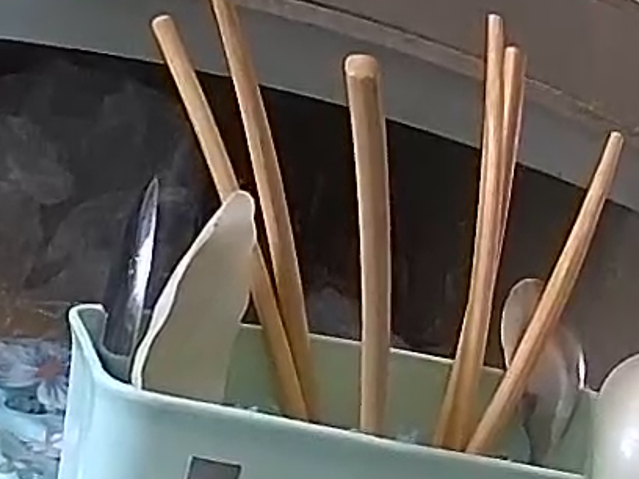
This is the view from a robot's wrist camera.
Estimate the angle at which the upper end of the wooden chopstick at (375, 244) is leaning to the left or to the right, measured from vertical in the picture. 2 degrees left
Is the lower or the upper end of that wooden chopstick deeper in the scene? lower
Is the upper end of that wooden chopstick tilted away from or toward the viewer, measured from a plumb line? toward
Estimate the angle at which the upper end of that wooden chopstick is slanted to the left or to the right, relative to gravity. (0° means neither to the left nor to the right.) 16 degrees left
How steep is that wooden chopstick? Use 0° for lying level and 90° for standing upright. 61 degrees
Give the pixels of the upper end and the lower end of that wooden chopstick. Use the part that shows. (360, 55) and (372, 433)
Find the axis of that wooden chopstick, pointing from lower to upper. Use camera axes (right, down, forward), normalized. x=-0.03, y=-0.77, z=-0.64
